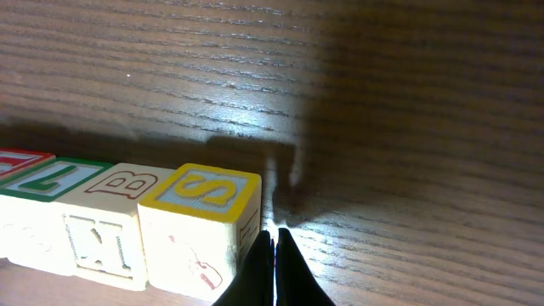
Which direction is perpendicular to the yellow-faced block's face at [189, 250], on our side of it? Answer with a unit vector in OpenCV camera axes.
[-0.21, 0.34, -0.92]
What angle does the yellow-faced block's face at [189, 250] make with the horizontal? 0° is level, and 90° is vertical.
1 degree
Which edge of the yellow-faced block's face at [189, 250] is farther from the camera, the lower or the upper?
lower
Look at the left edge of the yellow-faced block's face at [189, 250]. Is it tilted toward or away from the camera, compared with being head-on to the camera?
away
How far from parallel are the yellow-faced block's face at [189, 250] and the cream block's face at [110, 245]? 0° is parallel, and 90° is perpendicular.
2 degrees
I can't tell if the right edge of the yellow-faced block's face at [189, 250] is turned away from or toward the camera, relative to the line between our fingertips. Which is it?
toward
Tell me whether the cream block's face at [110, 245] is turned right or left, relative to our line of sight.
left
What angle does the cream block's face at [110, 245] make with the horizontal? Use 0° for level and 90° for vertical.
3 degrees
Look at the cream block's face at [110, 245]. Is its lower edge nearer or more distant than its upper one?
more distant
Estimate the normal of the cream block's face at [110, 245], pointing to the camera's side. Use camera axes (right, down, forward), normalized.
[-0.17, 0.33, -0.93]
